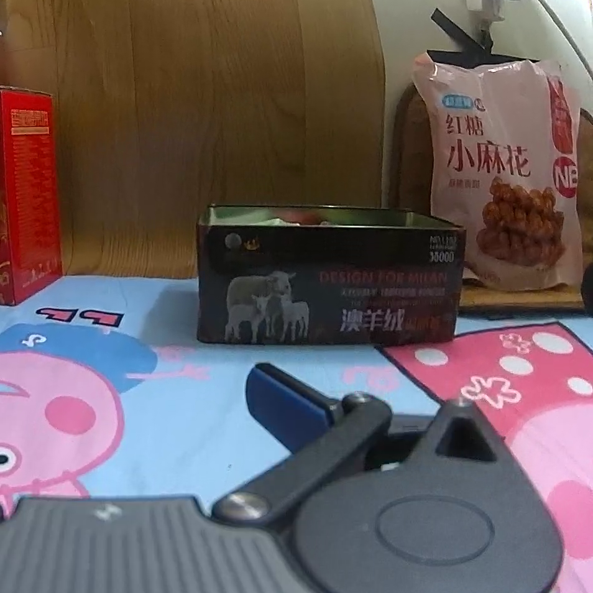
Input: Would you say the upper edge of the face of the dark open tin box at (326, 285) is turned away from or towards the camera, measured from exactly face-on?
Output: towards
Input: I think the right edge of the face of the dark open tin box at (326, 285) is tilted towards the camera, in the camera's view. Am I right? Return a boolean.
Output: false
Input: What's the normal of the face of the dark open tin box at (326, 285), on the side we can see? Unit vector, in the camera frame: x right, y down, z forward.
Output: [0.14, 0.29, -0.95]
